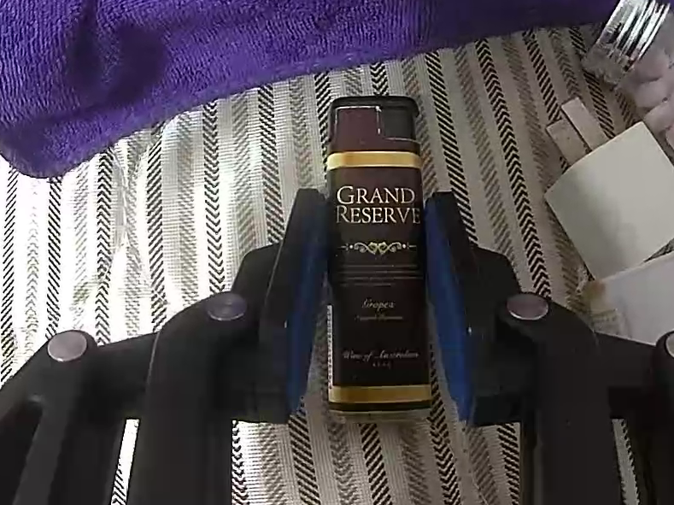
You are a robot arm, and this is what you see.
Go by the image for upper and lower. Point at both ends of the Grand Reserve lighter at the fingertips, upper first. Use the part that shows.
x=371, y=96 and x=382, y=419
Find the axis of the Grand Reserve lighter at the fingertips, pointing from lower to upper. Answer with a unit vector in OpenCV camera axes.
[-0.01, -0.99, 0.14]
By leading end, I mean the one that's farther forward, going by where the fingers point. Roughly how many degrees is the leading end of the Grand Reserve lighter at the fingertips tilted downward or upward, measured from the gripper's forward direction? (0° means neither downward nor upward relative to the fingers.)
47 degrees up
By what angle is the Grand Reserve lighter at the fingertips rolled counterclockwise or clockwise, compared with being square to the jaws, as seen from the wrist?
3 degrees CCW
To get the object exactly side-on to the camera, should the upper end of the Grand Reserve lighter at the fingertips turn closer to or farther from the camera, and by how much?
Turn it 8 degrees closer to the camera
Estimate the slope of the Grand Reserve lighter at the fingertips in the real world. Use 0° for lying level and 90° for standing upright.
1 degree
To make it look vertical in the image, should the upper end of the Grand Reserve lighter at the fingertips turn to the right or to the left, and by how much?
Turn it 2 degrees right
